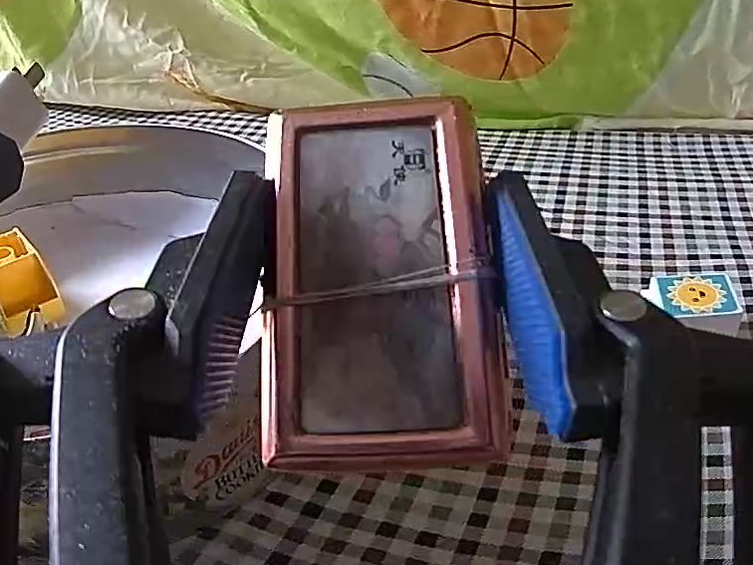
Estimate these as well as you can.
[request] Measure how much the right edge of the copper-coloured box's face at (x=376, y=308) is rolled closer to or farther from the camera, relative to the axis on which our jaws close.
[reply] Closer to the camera by 8 degrees.
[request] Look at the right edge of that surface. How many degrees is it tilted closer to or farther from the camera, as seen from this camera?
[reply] Closer to the camera by 7 degrees.
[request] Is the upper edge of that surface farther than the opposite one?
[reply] Yep.
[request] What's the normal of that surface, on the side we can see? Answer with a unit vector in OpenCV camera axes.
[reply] x=-0.12, y=-0.21, z=-0.97
